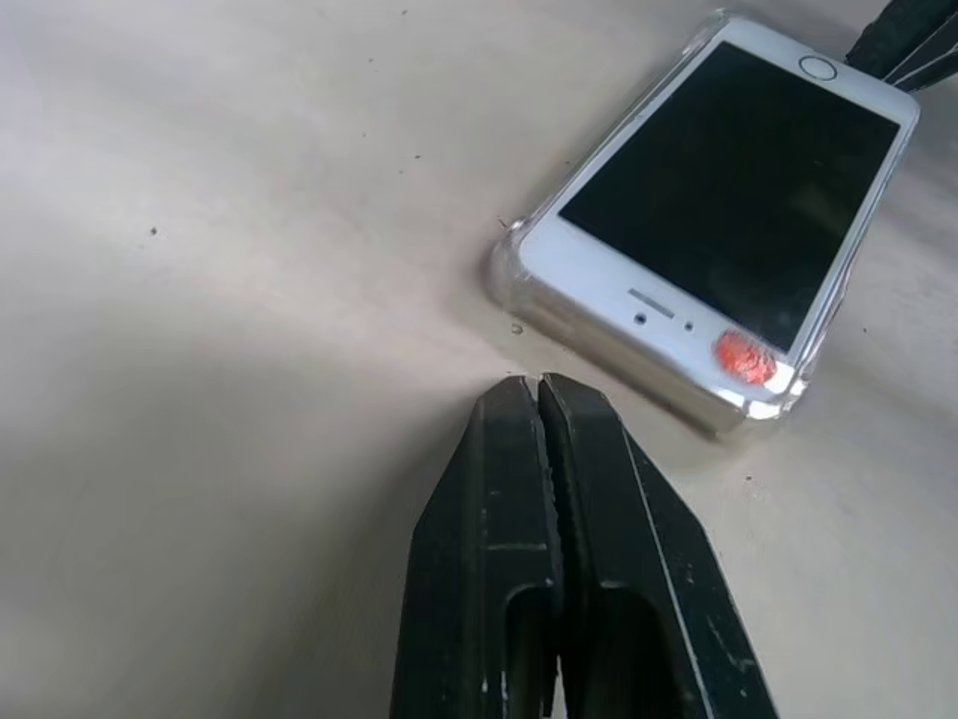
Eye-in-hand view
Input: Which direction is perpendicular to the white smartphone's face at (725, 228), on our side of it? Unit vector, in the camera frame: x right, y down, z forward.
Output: x=0.15, y=-0.48, z=-0.86
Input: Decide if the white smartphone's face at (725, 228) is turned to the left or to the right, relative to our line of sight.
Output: Right.
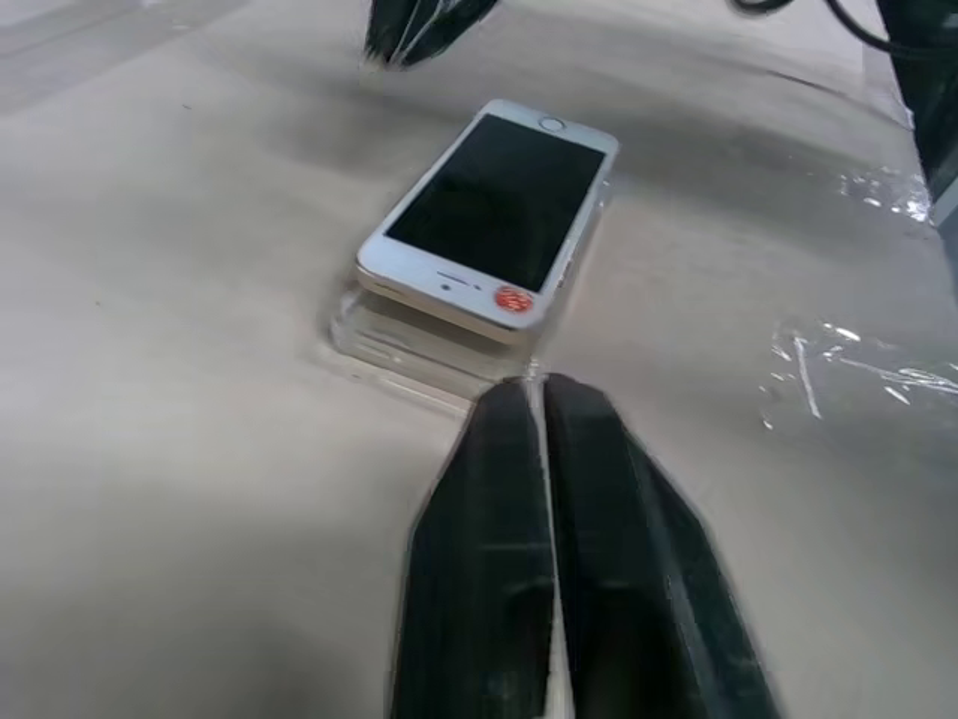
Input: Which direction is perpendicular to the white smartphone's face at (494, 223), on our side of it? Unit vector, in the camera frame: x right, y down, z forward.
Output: x=0.17, y=-0.62, z=-0.76
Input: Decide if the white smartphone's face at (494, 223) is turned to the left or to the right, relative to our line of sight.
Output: Right.
